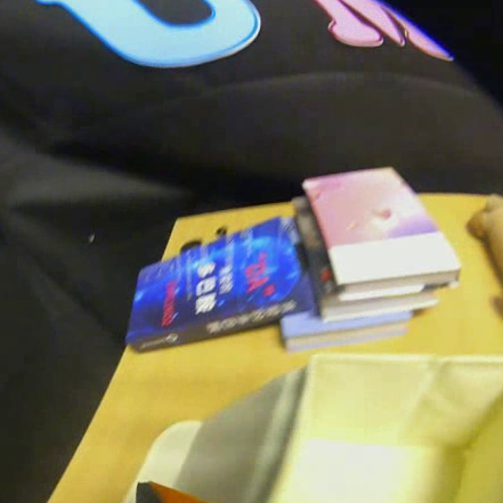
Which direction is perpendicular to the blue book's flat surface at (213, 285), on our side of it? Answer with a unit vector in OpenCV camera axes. [-0.42, -0.68, -0.59]
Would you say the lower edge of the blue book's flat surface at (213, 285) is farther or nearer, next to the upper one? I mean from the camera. nearer
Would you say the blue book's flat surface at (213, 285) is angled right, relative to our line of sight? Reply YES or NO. NO
